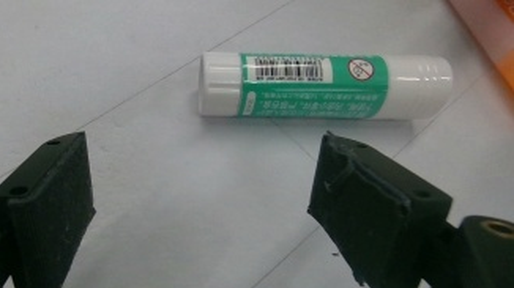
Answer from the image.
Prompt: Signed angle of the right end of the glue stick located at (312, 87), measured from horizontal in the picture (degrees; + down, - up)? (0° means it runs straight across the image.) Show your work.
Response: Ends: right (450, 89); left (200, 84)
Result: 1

